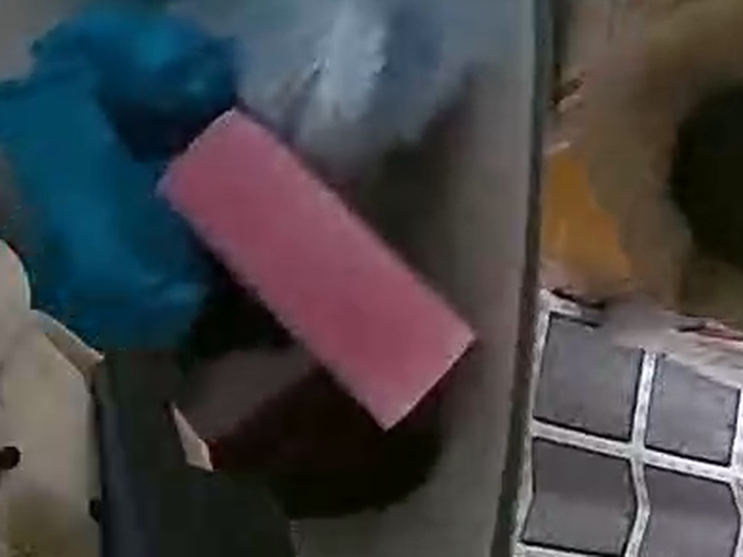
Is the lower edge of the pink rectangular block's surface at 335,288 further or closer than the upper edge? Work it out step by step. Normal (right, down, forward): x=0.10, y=-0.25, z=-0.96
Result: closer
